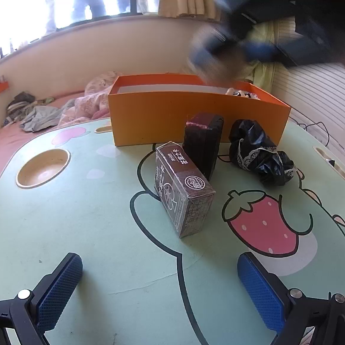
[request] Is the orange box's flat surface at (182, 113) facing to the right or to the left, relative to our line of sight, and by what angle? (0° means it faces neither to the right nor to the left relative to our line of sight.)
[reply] To the right by 12 degrees
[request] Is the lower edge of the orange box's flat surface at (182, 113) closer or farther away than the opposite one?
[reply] Farther away
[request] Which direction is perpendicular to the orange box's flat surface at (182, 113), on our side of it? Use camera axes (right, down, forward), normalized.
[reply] (0.14, 0.67, -0.73)
